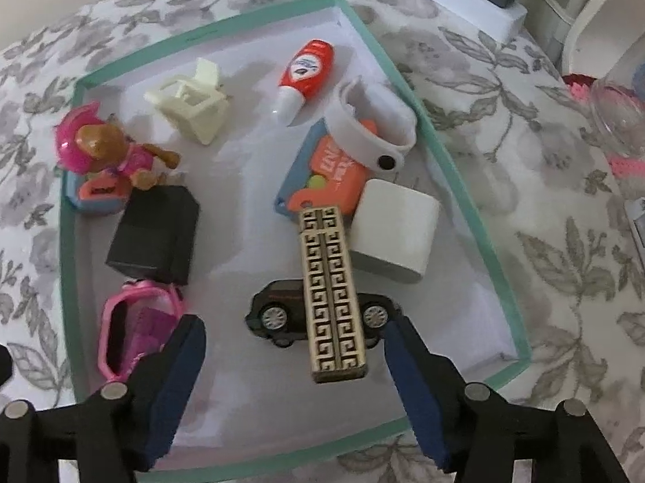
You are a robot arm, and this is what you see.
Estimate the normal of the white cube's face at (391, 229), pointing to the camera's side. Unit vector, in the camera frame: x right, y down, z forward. (-0.02, -0.32, -0.95)
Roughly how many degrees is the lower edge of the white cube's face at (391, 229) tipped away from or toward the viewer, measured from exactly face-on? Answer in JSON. {"direction": "toward", "degrees": 21}
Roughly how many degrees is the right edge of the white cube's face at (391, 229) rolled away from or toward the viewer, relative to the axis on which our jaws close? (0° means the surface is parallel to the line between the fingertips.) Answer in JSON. {"direction": "toward", "degrees": 6}
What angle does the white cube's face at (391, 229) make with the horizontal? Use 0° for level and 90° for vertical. 1°.
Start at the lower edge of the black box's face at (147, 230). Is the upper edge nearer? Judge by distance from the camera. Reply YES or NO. NO
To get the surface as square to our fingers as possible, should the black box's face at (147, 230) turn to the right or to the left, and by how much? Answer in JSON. {"turn": "right", "degrees": 8}
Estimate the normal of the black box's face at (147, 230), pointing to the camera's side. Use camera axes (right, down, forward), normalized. (-0.02, -0.40, -0.92)
